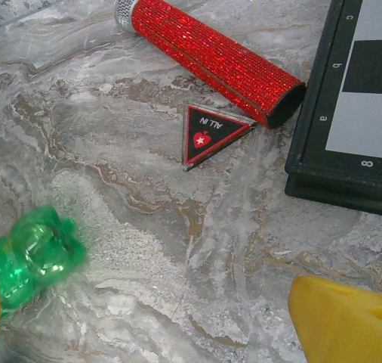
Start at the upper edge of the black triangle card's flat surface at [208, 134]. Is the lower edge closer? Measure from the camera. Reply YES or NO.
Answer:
YES
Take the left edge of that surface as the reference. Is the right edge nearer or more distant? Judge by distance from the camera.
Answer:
nearer
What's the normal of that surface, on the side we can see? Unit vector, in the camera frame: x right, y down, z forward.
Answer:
[-0.27, -0.37, -0.89]
